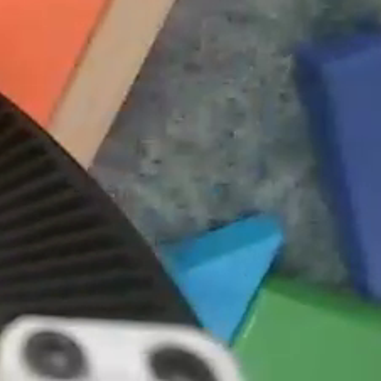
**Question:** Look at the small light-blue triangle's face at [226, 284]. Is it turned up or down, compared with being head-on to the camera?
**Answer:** down

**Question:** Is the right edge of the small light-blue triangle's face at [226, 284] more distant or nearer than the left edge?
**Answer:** more distant

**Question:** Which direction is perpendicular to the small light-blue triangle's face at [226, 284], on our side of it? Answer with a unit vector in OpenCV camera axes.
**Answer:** x=0.26, y=0.43, z=-0.87

